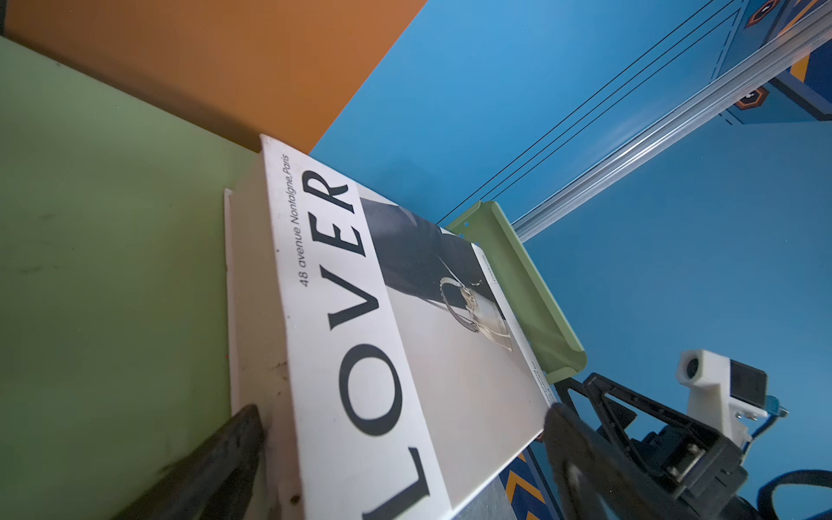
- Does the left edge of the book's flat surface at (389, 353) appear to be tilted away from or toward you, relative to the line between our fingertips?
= toward
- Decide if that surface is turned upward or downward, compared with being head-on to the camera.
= up
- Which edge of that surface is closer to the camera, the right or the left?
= left
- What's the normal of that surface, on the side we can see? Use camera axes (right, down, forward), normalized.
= [0.73, -0.52, -0.45]
